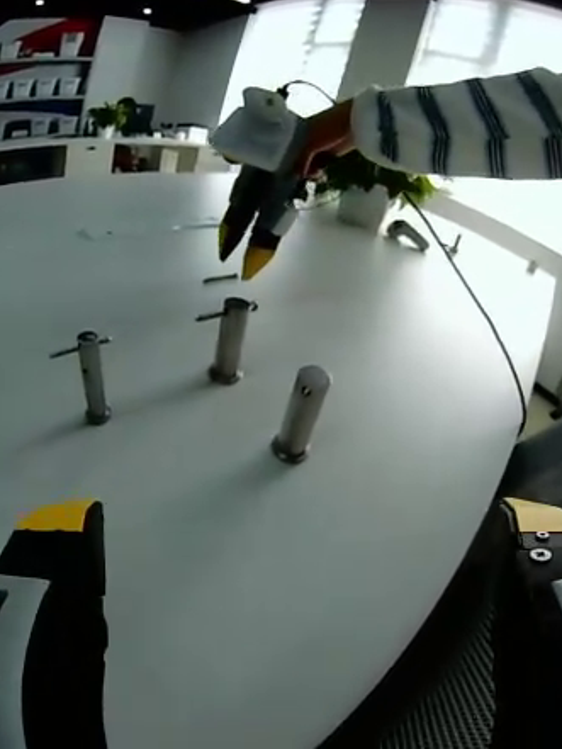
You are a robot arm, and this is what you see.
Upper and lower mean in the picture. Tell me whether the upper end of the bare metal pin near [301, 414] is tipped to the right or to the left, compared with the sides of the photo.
right
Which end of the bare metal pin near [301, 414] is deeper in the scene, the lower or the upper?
lower
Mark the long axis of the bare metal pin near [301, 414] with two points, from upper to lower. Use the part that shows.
[317, 366] and [286, 461]
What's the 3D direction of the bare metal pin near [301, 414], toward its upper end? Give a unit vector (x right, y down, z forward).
(0.20, -0.78, -0.59)
